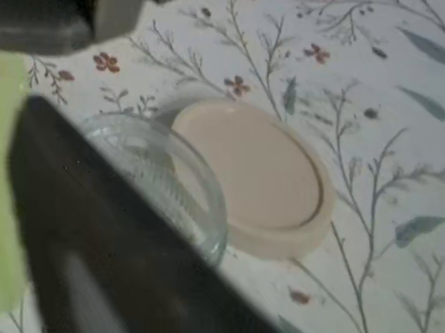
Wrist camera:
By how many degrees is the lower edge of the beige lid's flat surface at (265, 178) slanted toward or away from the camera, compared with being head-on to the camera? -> 31° toward
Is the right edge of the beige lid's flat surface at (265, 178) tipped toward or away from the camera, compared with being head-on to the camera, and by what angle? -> 15° away
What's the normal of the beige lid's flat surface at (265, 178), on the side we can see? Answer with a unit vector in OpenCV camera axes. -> [0.20, -0.50, -0.84]
